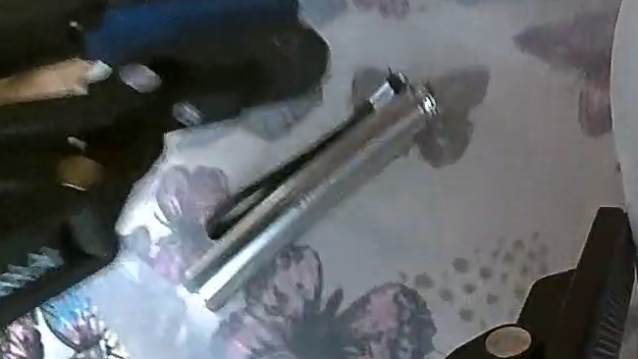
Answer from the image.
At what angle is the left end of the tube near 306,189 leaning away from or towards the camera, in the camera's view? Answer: Towards by 5 degrees
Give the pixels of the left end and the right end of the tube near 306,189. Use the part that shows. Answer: 191,295 and 429,89
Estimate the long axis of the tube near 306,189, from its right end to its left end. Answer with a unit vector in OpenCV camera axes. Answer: (-0.78, 0.62, -0.11)
